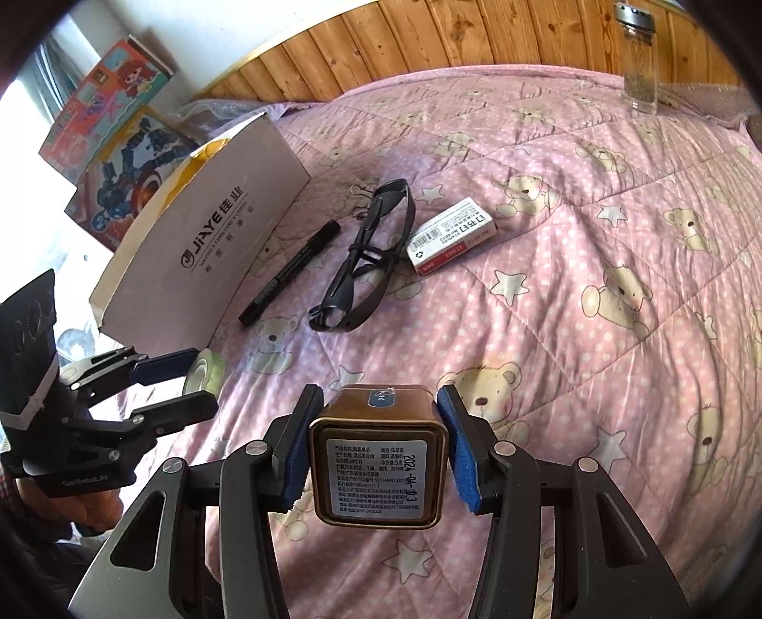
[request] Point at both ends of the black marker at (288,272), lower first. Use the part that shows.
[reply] (242,324) and (337,222)
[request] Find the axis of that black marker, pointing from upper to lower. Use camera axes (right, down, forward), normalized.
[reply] [-0.66, 0.73, -0.16]
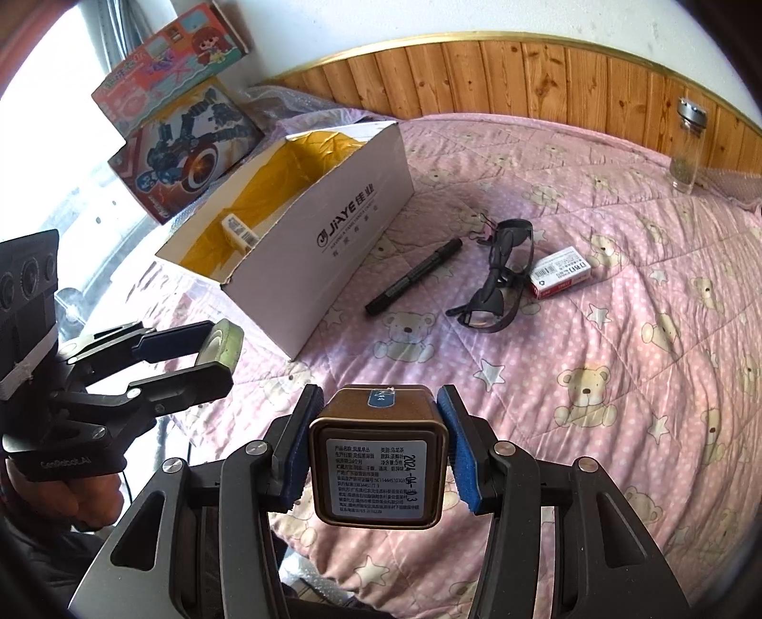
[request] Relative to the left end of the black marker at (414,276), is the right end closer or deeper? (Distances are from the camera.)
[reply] Deeper.
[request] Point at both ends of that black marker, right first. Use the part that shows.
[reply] (461,239) and (367,313)
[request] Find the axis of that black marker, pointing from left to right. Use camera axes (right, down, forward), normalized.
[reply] [0.76, -0.61, 0.21]
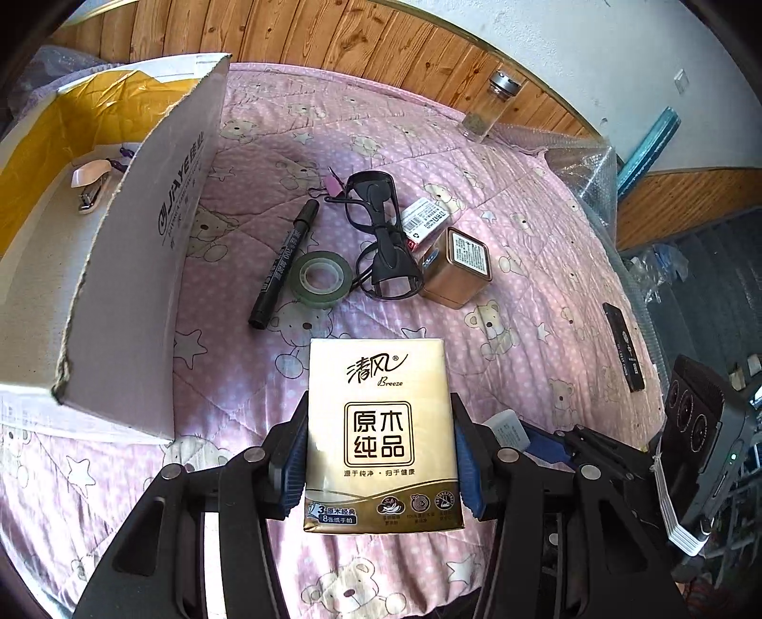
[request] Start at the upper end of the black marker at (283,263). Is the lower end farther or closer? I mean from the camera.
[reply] Closer.
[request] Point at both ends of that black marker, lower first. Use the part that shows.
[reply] (255,328) and (314,199)
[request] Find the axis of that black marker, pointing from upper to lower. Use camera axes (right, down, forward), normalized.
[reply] [-0.15, 0.82, -0.55]
